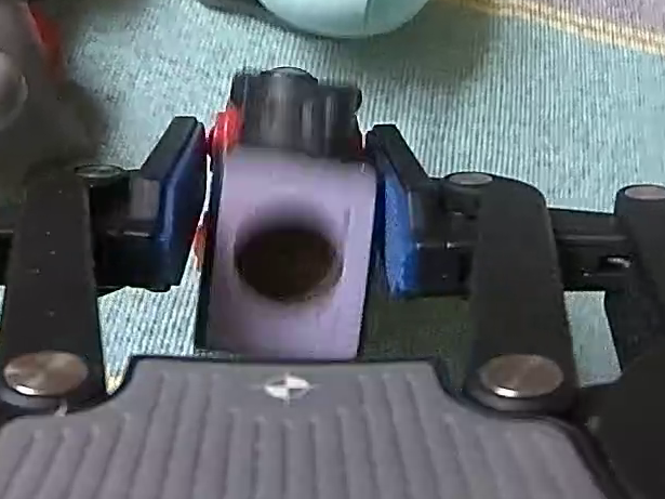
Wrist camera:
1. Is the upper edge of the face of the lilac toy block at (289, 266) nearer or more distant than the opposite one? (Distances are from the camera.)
nearer
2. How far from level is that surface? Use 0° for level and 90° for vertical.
34 deg
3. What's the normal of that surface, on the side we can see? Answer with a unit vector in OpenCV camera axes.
(0.03, 0.22, -0.97)
